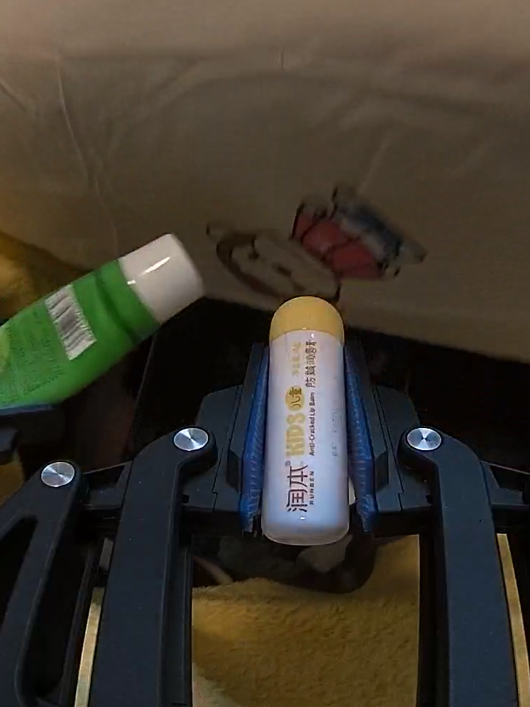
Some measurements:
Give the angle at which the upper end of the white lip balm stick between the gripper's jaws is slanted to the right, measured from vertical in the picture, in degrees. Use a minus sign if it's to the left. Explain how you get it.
Ends: upper (307, 297); lower (306, 547)
Result: 0
